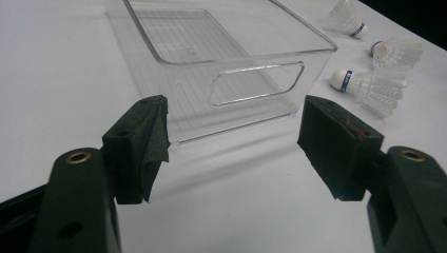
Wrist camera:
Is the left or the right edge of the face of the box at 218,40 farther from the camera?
the right edge
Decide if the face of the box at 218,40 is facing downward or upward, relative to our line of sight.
upward
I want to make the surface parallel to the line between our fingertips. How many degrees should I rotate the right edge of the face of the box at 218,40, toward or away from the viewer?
turn it 12 degrees toward the viewer
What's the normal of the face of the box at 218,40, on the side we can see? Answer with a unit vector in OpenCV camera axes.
(0.21, -0.67, -0.71)
